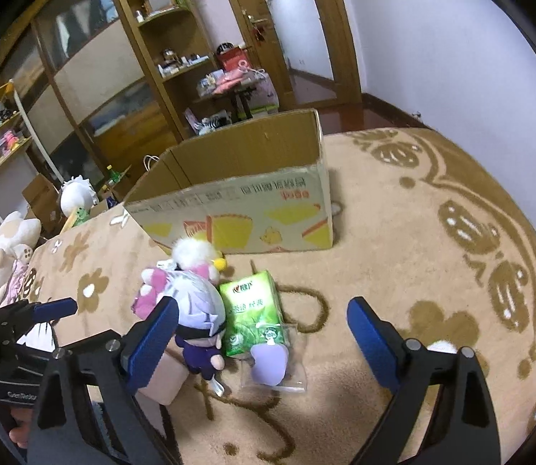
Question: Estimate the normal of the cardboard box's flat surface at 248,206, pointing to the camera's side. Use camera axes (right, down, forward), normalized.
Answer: (-0.14, 0.77, -0.62)

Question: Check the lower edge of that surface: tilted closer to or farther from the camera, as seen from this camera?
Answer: farther

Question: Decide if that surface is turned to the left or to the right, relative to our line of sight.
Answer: left

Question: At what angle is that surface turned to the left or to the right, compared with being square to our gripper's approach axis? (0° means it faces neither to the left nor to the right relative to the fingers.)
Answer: 11 deg left

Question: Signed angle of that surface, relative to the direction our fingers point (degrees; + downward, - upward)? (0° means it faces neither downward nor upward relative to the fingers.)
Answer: 38

